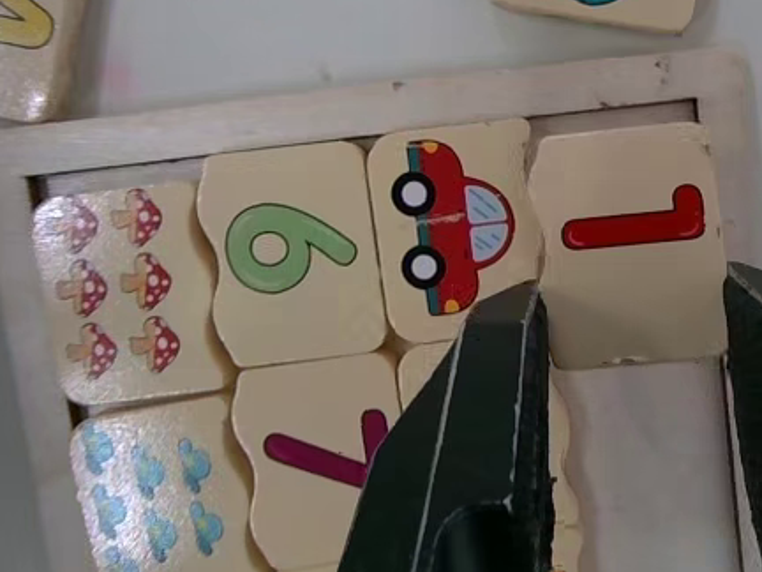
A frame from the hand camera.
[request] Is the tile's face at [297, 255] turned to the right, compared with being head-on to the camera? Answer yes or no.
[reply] No
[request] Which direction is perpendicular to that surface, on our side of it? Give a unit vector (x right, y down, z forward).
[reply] [-0.21, 0.13, -0.97]
